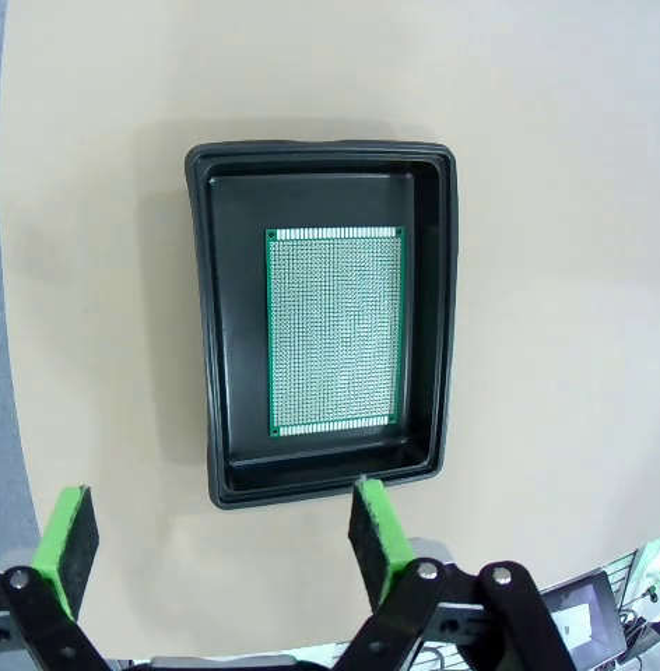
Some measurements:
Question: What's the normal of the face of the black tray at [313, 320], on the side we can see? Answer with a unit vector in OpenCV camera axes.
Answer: (0.30, 0.26, -0.92)

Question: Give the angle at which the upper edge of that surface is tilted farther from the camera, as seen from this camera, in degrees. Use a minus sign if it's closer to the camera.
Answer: -14

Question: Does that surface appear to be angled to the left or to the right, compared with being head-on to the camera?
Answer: Right

